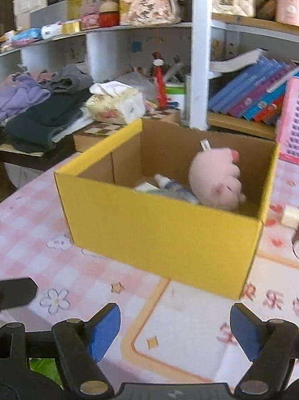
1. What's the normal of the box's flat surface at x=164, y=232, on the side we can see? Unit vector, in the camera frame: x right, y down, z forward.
[-0.45, 0.52, -0.72]
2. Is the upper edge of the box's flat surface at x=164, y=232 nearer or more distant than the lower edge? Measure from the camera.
nearer
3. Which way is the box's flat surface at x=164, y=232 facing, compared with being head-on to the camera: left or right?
left
